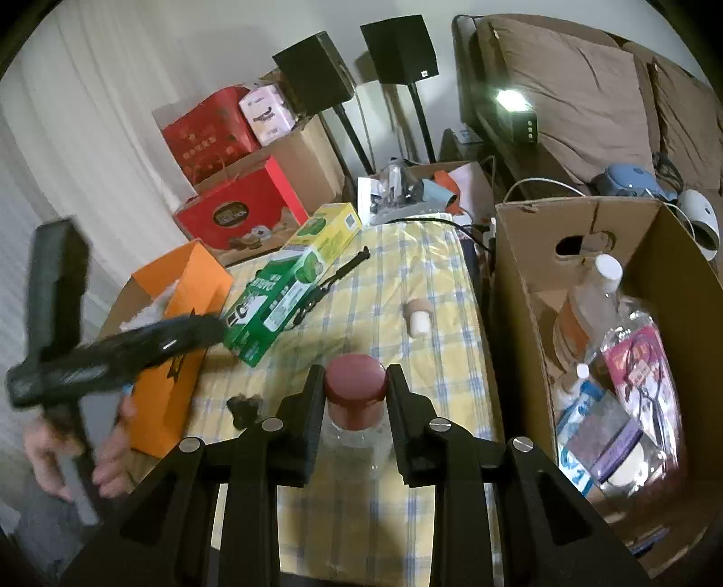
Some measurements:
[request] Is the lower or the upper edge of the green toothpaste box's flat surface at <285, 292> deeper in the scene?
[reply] The lower edge
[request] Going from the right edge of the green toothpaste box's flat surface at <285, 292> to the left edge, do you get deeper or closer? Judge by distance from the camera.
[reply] Closer
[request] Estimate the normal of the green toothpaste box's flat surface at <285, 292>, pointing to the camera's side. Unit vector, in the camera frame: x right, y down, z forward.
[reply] (0.77, 0.18, -0.62)
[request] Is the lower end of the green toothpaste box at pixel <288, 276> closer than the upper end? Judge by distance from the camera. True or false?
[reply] True
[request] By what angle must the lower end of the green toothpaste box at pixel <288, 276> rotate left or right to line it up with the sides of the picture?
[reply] Turn it 39° right
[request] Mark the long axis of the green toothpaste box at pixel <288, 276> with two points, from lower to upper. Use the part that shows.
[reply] <231, 352> and <350, 203>
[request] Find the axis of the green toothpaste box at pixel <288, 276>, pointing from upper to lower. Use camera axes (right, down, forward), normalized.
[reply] (-0.50, 0.76, -0.41)
